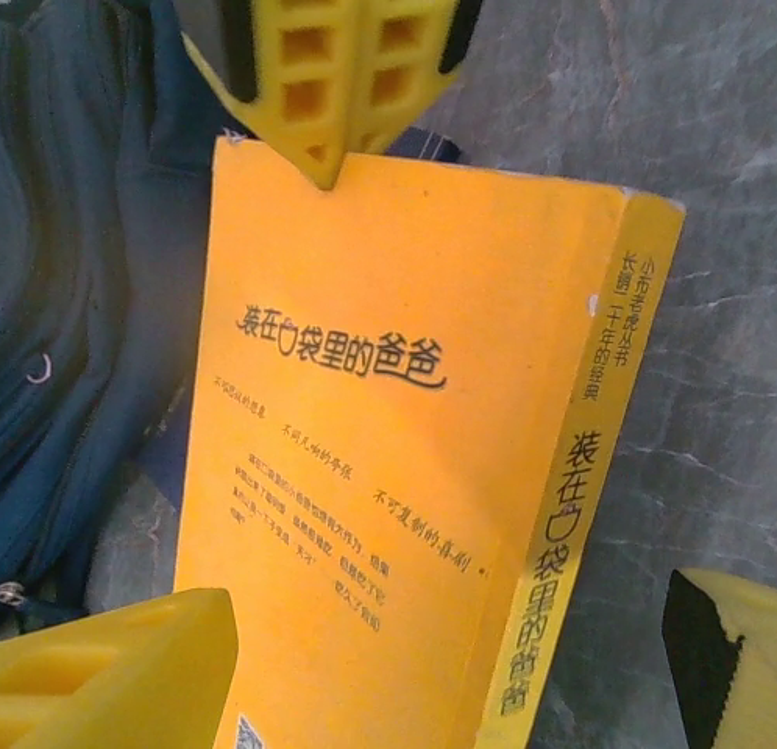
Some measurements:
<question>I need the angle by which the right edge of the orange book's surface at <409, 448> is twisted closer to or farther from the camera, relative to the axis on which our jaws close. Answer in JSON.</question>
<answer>{"direction": "closer", "degrees": 43}</answer>
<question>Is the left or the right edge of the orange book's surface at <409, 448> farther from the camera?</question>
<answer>left</answer>
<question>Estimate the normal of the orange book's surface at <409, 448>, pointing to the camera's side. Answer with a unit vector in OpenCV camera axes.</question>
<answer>(-0.75, 0.05, -0.66)</answer>
